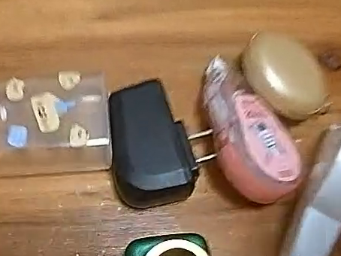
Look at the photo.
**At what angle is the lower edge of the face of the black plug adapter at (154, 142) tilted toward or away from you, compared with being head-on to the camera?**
20° toward me

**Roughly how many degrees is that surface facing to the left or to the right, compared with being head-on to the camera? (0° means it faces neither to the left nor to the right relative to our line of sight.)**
4° to the right

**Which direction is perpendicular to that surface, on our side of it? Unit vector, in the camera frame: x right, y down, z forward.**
x=0.10, y=-0.37, z=-0.92

